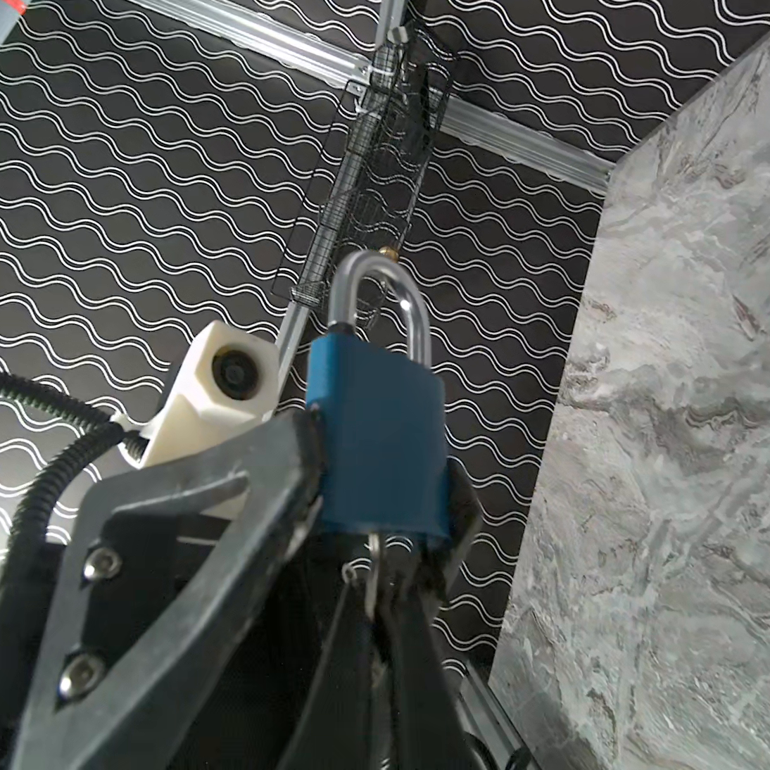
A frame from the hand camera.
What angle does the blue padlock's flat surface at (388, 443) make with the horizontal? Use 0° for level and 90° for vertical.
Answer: 69°.
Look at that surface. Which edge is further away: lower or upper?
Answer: Upper.
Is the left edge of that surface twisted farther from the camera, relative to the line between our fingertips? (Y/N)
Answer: N
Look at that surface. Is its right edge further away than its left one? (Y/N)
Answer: Y
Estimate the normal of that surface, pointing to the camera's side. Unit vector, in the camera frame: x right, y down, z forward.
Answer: x=0.58, y=-0.28, z=-0.77
